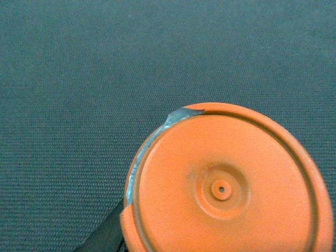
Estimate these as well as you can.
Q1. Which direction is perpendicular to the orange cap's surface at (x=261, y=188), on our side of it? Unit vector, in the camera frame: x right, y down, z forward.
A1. [-0.05, -0.27, -0.96]

